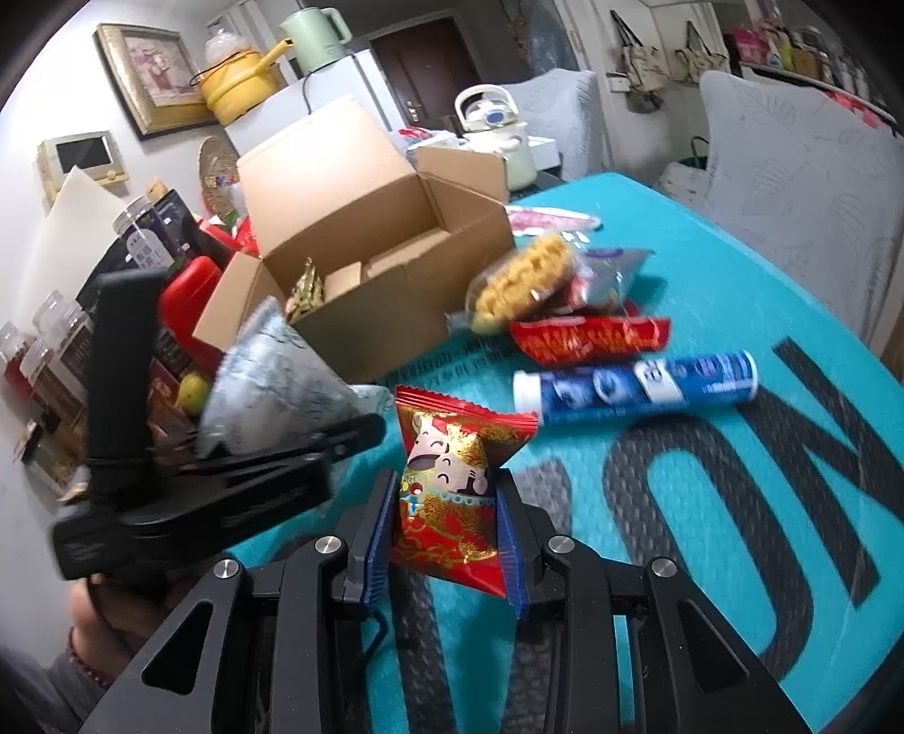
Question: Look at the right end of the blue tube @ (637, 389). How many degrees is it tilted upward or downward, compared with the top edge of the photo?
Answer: 7° up

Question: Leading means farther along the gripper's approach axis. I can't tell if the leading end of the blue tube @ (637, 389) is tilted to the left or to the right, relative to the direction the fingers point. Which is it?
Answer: left

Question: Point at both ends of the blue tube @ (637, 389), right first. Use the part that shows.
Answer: (758, 373) and (513, 403)

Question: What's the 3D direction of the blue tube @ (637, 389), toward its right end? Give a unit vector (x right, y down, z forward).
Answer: [0.94, -0.13, -0.32]

